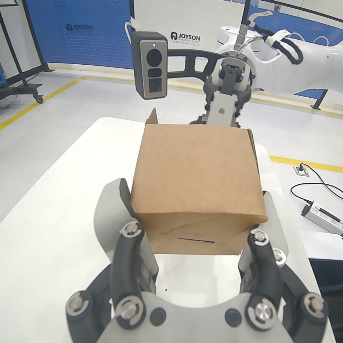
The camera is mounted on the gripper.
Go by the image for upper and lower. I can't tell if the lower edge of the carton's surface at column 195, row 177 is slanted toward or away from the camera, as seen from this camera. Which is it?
toward
